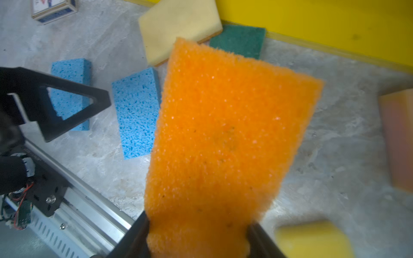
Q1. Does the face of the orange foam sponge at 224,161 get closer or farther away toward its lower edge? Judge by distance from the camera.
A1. Farther away.

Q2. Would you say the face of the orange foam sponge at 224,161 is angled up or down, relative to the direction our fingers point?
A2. Up.

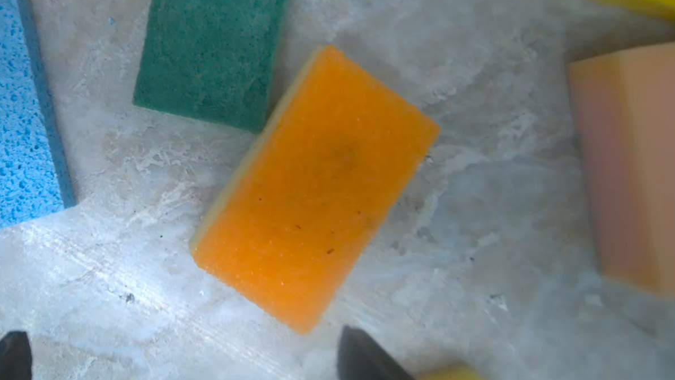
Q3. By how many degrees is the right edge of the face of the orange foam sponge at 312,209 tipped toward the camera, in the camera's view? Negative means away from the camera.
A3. -18

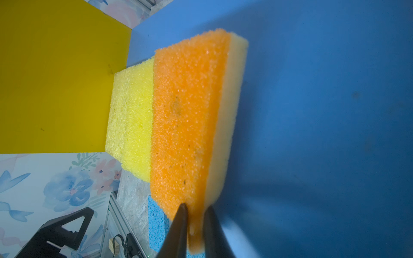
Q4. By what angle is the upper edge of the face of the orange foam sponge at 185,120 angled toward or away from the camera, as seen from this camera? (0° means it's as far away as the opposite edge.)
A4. 3 degrees away from the camera.

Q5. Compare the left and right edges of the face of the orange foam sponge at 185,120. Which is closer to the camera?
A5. The right edge.

